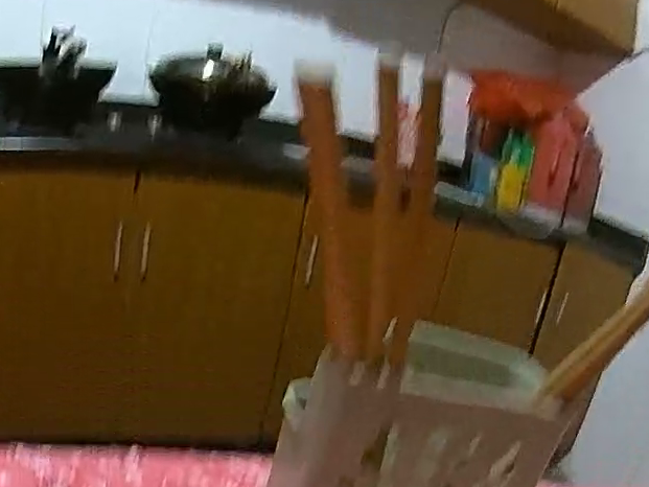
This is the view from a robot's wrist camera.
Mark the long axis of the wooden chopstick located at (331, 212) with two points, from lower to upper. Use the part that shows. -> (344, 360) and (309, 66)
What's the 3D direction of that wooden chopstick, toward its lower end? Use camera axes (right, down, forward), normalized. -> x=0.07, y=0.81, z=0.58
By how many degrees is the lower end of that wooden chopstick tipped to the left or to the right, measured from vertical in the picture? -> 7° right
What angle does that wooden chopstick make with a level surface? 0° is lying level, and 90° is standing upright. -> 59°
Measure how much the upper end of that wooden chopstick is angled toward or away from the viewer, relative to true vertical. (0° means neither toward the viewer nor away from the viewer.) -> 28° toward
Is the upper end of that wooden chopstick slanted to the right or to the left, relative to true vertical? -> Left
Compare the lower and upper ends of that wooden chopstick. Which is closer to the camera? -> Upper
